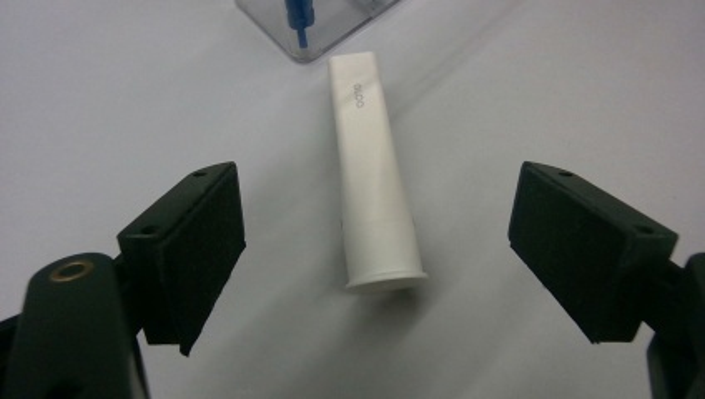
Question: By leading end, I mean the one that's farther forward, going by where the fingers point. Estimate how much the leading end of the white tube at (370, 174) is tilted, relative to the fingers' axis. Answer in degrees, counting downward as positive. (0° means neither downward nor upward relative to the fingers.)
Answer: -49

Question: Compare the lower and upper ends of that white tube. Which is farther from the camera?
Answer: the upper end

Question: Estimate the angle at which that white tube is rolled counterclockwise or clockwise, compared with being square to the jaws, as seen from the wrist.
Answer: counterclockwise by 9°

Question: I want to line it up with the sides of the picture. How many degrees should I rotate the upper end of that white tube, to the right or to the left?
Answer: turn it to the right by 9°

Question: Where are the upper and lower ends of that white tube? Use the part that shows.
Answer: (352, 53) and (388, 290)

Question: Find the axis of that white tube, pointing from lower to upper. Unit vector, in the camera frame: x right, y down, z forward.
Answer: x=-0.12, y=-0.91, z=0.39

